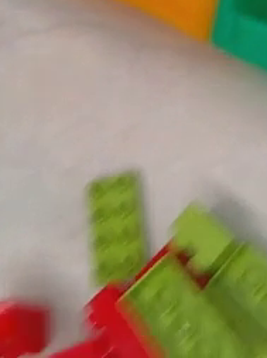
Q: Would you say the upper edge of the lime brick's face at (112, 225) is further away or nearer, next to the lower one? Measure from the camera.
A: Further away.
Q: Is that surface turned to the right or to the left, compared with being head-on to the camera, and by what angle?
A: Left by 23°.
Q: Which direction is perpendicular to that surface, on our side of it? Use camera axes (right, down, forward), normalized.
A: (-0.34, -0.33, -0.88)
